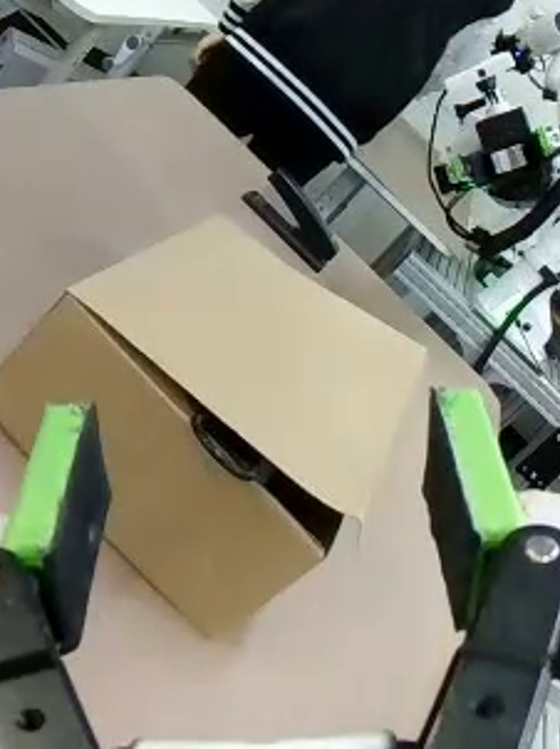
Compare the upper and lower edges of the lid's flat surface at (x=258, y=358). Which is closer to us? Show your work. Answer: Normal (right, down, forward): x=0.64, y=-0.66, z=-0.40
Result: the lower edge
